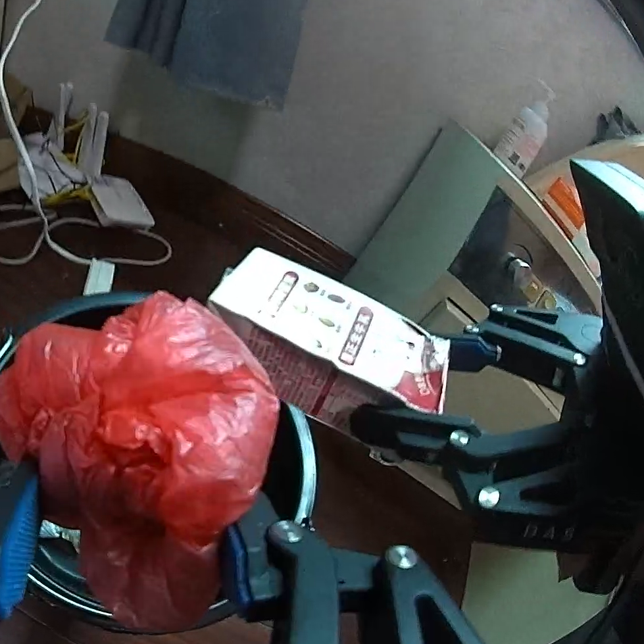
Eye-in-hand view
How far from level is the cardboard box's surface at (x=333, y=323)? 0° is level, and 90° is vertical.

14 degrees.

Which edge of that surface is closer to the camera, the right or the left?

Left.

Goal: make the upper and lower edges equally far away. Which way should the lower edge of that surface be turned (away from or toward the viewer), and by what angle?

Turn it away from the viewer by 46 degrees.

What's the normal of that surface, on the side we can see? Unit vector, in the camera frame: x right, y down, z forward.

x=0.33, y=-0.68, z=-0.66

